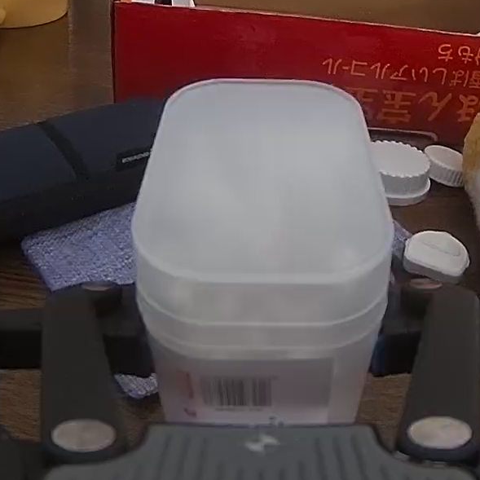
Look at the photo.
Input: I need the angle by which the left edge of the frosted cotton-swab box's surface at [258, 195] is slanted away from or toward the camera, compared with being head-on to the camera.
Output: toward the camera by 4°
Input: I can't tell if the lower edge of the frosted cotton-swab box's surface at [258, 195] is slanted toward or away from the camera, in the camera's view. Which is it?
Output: toward the camera
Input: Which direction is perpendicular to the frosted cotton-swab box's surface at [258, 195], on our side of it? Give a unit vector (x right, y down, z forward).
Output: (0.03, -0.63, -0.77)
